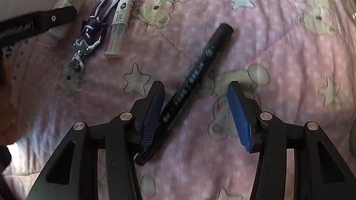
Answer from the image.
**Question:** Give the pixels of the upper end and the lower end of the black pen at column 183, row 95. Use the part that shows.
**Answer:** column 225, row 23 and column 140, row 165

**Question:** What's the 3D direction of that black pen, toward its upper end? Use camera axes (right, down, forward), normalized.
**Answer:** x=0.51, y=-0.86, z=-0.05

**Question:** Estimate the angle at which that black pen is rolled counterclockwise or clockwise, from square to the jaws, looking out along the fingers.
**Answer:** 35 degrees clockwise.

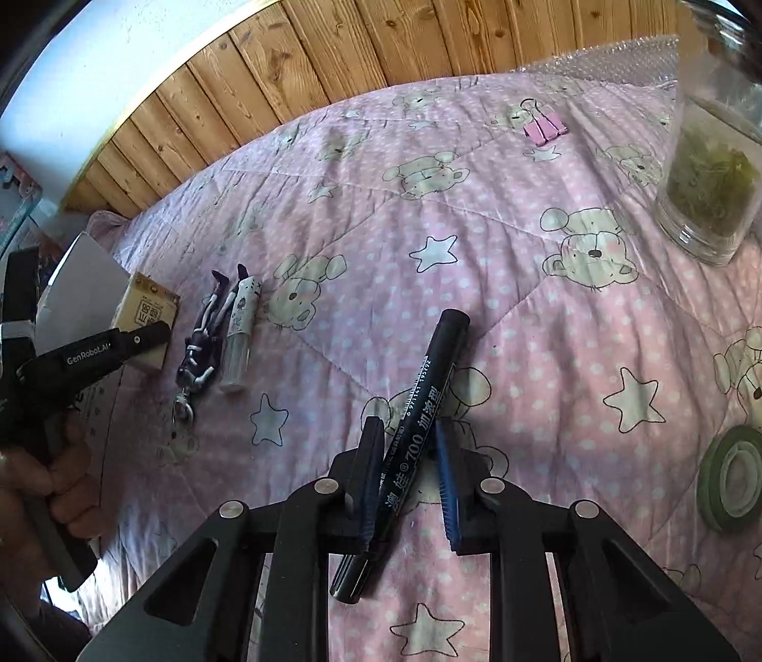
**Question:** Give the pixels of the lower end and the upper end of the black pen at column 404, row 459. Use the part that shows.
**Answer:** column 348, row 604 and column 455, row 309

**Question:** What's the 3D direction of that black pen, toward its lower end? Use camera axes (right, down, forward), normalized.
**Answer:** x=-0.36, y=0.88, z=-0.31

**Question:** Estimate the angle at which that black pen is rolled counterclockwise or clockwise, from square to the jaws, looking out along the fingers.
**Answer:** 23 degrees clockwise.

